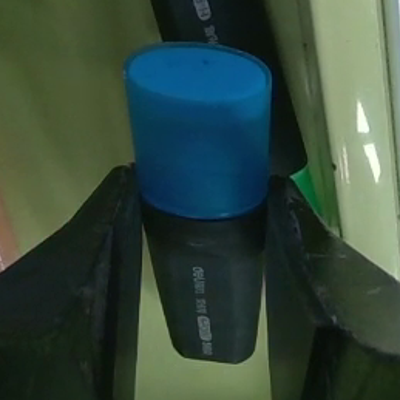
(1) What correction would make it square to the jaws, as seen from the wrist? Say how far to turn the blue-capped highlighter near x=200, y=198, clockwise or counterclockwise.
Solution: turn it clockwise by 2 deg
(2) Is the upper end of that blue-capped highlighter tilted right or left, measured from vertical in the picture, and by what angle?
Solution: left by 3 deg
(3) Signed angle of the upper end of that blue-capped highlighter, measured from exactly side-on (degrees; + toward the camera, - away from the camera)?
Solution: 49
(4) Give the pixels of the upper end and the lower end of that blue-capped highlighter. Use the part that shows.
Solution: x=192, y=41 and x=209, y=364
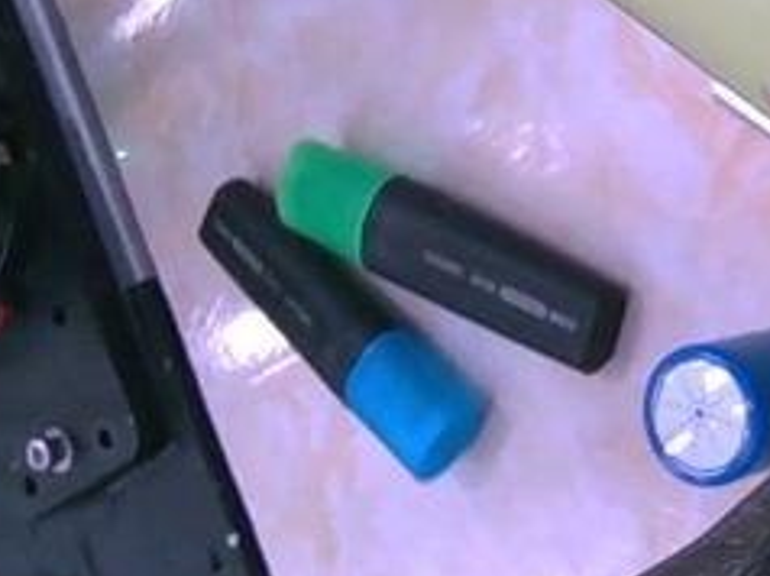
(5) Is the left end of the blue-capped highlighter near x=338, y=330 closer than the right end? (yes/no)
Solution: no
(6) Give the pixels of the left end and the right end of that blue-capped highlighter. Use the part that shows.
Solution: x=203, y=200 and x=465, y=451
